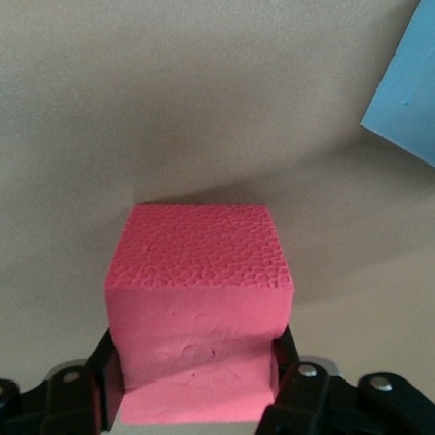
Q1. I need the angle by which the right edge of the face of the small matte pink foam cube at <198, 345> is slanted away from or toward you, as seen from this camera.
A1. away from me by 1 degree

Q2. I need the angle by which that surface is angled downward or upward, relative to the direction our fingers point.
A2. downward by 15 degrees

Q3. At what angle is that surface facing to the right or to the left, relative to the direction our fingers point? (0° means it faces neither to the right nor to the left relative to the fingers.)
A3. to the right by 3 degrees

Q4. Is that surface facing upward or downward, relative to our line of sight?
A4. downward

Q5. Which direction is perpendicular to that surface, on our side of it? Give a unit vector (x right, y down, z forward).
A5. [0.05, 0.43, -0.90]

